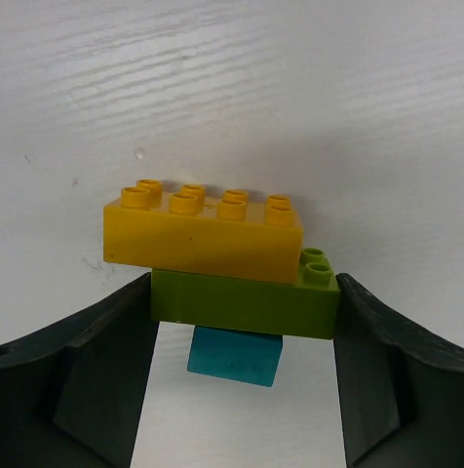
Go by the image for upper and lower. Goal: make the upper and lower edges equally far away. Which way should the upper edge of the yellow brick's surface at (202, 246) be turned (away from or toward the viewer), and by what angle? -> Turn it 18° away from the viewer.
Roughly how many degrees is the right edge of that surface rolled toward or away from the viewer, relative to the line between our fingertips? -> 2° toward.
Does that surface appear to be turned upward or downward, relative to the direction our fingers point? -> Up.
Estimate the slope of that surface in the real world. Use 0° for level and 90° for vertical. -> 4°.
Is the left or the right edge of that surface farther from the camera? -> Left.
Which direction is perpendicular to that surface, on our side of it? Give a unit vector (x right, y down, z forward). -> x=-0.10, y=0.28, z=-0.95
